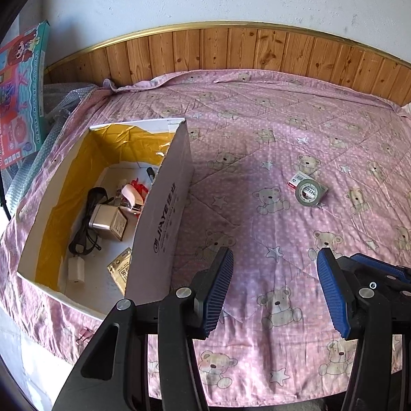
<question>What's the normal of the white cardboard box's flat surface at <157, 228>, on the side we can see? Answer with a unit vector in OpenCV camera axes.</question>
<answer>(0.98, 0.05, -0.21)</answer>
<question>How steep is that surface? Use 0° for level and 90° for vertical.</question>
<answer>89 deg</answer>
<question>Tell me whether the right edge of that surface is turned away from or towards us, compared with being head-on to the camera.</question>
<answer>away</answer>
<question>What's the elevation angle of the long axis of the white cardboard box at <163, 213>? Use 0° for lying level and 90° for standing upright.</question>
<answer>4 deg</answer>
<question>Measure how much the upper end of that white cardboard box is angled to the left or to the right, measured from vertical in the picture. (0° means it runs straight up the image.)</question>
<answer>right by 14 deg</answer>
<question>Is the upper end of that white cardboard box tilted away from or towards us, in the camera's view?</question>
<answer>away</answer>
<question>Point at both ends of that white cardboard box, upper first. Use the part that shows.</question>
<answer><193, 122> and <147, 307></answer>
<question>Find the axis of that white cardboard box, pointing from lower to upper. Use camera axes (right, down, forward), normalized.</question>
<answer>(0.15, -0.86, 0.48)</answer>
